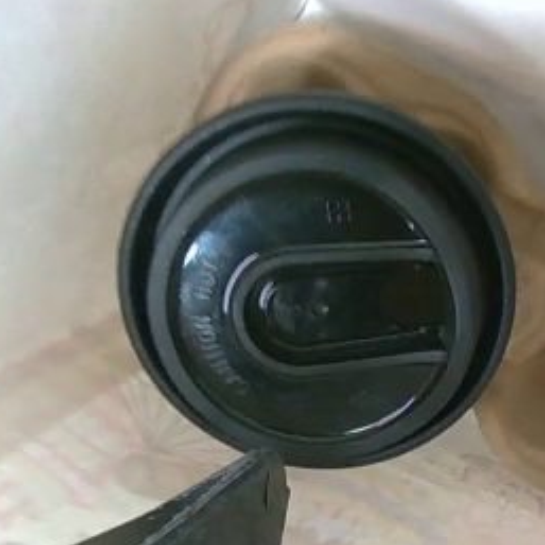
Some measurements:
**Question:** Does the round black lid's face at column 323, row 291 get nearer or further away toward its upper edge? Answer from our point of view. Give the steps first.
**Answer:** Normal (right, down, forward): (-0.18, 0.26, -0.95)
Result: nearer

